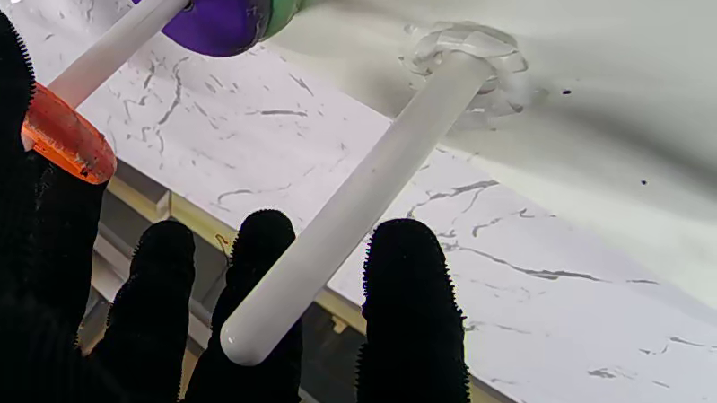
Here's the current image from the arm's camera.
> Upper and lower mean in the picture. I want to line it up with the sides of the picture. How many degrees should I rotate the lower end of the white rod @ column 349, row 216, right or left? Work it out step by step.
Ends: lower column 231, row 359; upper column 478, row 58
Result: Turn it 39° right
